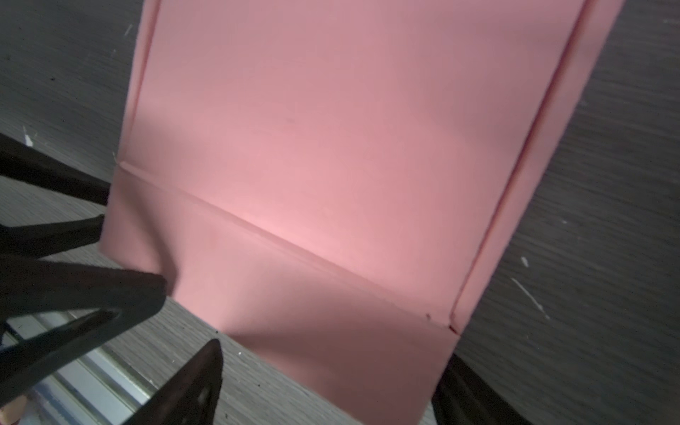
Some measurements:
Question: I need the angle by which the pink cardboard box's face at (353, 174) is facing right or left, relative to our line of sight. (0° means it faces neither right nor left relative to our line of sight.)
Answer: 9 degrees left

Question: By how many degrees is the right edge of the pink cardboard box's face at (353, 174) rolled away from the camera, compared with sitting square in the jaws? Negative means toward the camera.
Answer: -15

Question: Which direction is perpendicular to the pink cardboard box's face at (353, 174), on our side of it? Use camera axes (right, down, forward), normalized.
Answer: (-0.22, 0.05, -0.97)

